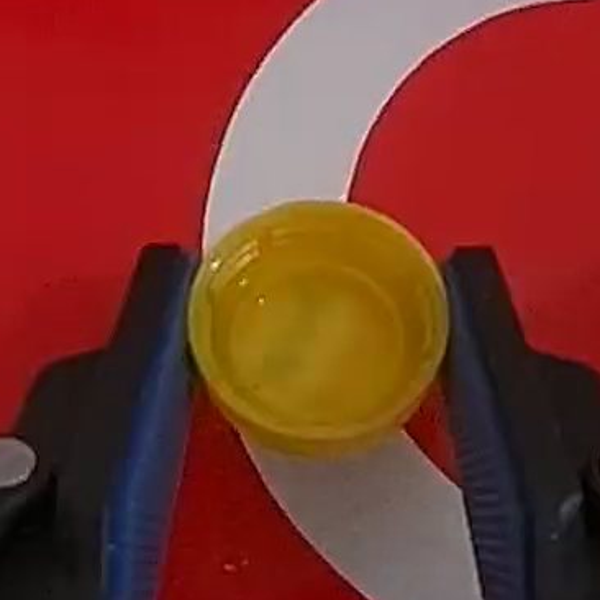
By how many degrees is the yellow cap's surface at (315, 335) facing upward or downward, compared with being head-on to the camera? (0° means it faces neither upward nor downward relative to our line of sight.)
upward by 7 deg
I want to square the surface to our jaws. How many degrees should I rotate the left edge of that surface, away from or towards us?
turn it away from us by 6 deg
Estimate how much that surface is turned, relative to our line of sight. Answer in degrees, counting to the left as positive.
-7
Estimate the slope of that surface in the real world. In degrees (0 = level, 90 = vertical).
9 deg
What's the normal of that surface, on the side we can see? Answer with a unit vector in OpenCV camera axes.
(0.11, -0.16, -0.98)
